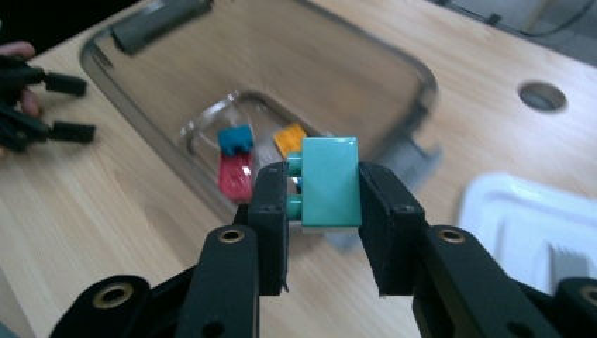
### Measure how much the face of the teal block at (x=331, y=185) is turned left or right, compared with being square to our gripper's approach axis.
left by 2 deg

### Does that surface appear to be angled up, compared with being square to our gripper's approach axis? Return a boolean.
true

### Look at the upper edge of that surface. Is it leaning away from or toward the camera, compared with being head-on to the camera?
away from the camera

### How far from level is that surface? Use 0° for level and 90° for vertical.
9 deg

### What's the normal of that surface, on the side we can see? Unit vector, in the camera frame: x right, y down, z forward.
[-0.02, -0.37, -0.93]

